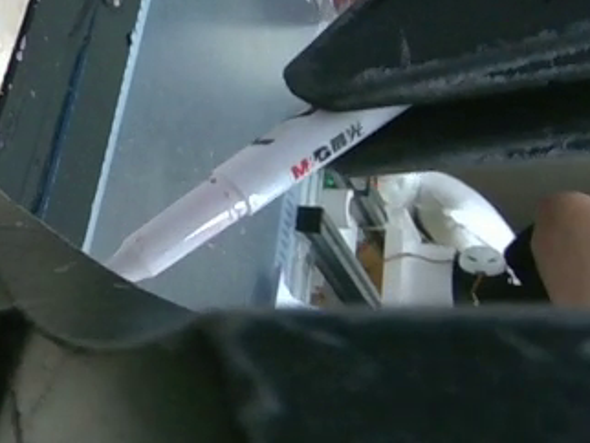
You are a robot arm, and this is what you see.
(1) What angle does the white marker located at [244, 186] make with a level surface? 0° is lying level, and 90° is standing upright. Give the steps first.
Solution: Ends: left [111, 273]; right [390, 90]
Axis, right to left (right, down, forward): (-0.78, 0.58, -0.24)
Up: (0.96, 0.02, -0.28)
Result: 42 degrees.
